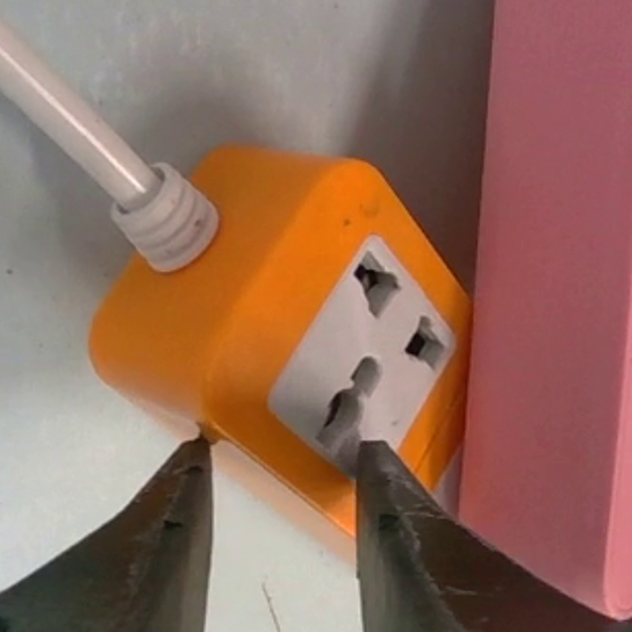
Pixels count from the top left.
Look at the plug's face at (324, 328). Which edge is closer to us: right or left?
left
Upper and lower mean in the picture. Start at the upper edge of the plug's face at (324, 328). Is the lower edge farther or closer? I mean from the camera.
farther
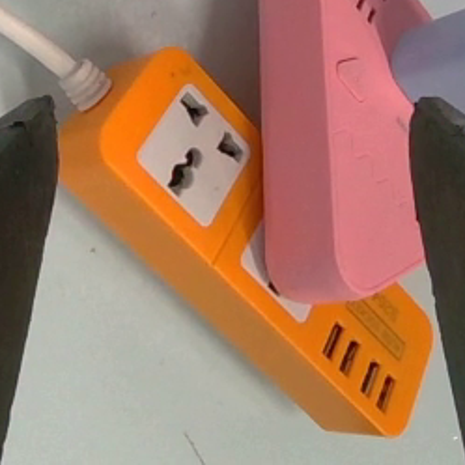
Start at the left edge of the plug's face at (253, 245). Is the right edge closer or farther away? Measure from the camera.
farther away
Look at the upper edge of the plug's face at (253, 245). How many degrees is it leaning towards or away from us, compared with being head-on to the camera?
1° away
